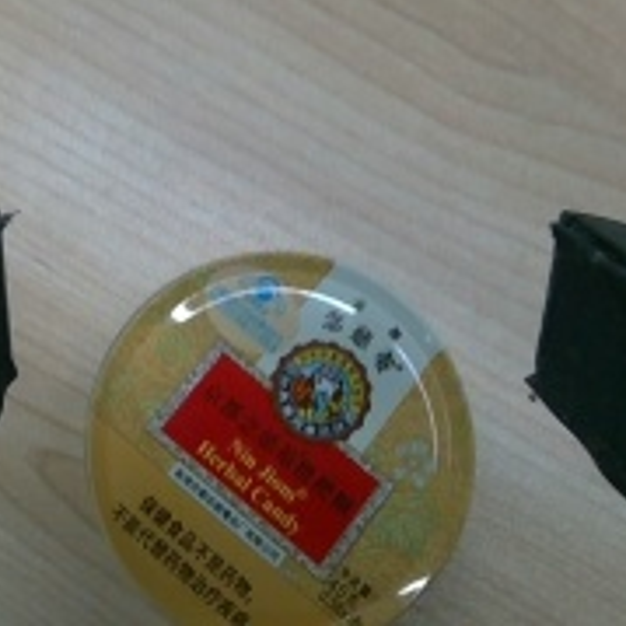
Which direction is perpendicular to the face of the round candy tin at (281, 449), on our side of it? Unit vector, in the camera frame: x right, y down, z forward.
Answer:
(0.16, -0.16, -0.97)
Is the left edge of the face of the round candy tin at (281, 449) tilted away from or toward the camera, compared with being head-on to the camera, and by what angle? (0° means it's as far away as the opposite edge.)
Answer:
7° toward the camera
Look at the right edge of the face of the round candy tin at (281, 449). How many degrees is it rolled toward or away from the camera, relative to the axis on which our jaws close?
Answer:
1° away from the camera
